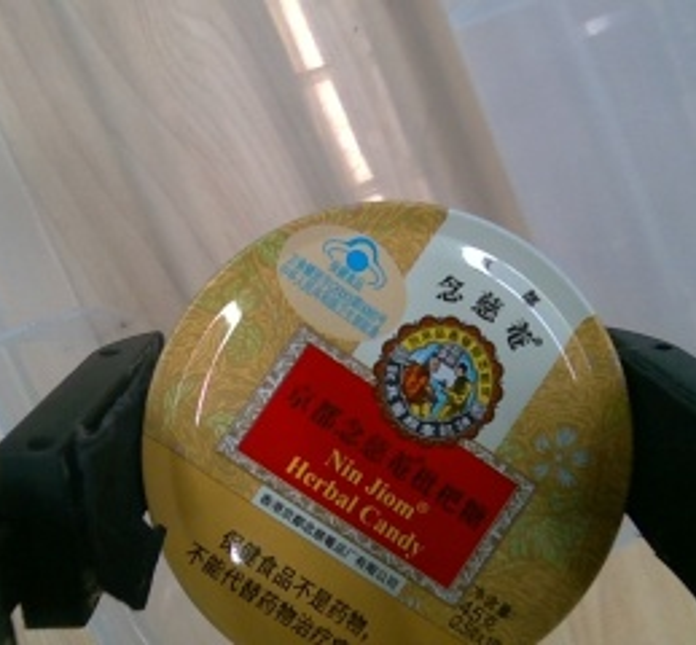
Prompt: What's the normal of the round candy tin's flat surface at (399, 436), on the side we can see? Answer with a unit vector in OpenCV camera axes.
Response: (0.04, 0.02, -1.00)

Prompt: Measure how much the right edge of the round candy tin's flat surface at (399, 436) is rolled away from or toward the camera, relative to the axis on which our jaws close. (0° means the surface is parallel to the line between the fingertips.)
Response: 0 degrees

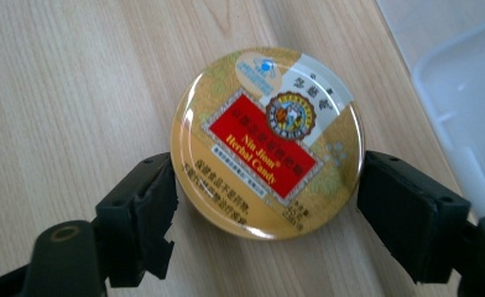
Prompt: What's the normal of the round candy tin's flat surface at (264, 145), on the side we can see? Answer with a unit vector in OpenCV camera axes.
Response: (0.03, -0.15, -0.99)

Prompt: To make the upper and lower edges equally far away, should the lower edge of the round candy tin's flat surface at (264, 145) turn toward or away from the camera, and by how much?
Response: Turn it 9 degrees away from the camera

